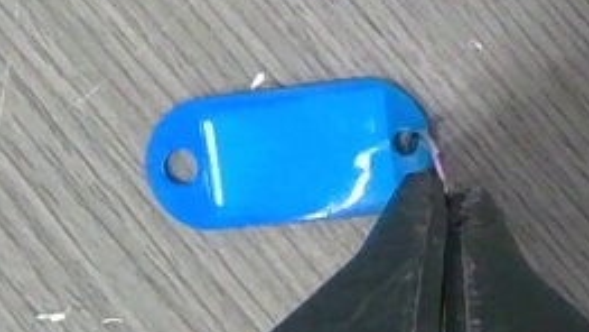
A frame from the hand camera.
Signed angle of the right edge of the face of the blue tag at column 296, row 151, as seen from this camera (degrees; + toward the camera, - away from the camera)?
18

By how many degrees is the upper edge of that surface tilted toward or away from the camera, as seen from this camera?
Toward the camera by 7 degrees.

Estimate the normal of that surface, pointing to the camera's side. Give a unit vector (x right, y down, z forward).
(-0.31, 0.13, -0.94)

